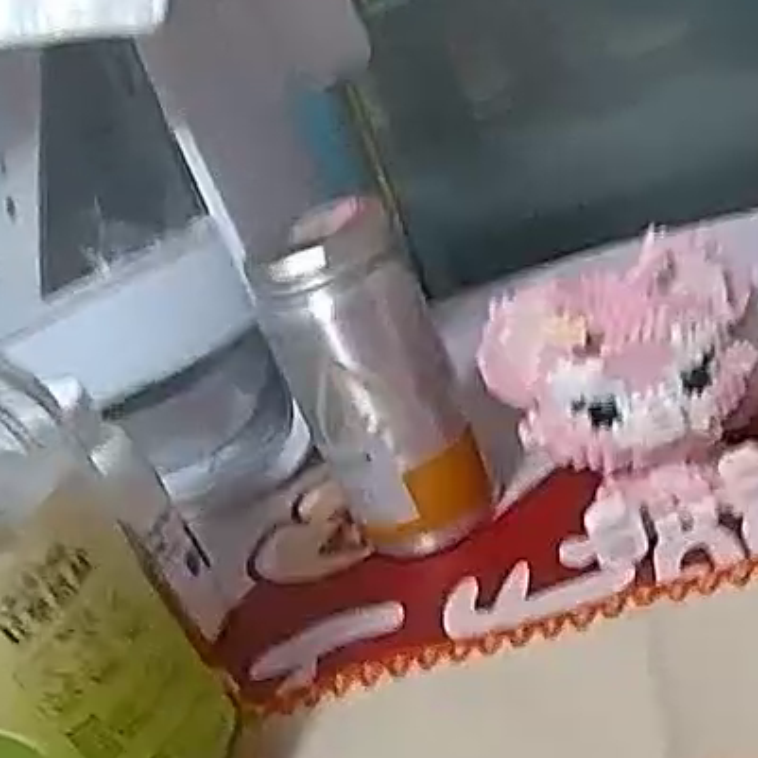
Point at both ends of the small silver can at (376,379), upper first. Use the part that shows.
(313,209) and (441,548)
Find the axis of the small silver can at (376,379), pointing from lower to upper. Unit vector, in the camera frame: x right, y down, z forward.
(-0.34, -0.88, -0.33)
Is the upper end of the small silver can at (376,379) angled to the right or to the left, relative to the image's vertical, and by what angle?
Left by 21 deg
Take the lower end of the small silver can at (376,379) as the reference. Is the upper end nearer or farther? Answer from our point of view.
Nearer
